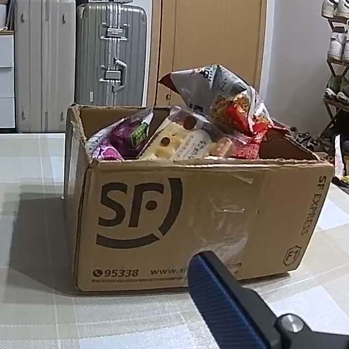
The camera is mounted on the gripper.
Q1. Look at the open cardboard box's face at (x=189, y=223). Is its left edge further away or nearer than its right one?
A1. Nearer.

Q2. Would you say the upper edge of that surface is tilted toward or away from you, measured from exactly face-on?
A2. Toward.

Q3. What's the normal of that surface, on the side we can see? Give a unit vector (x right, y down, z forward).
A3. x=0.31, y=0.41, z=-0.86

